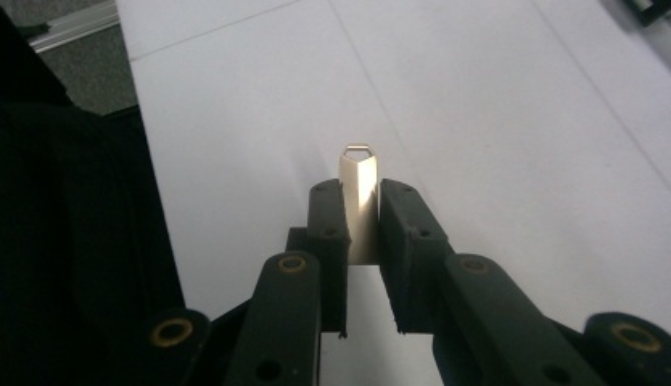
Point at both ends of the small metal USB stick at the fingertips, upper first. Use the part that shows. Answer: [358, 143] and [363, 265]
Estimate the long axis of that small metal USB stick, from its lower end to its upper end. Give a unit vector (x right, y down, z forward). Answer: x=-0.05, y=-1.00, z=-0.07
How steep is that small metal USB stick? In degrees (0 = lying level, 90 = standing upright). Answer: 21 degrees
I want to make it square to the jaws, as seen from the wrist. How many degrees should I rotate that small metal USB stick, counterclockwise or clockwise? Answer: turn it 3 degrees clockwise
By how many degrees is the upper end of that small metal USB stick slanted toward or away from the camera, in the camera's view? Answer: 6 degrees toward
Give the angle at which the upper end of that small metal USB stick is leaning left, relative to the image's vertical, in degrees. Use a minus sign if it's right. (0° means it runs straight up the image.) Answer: 2
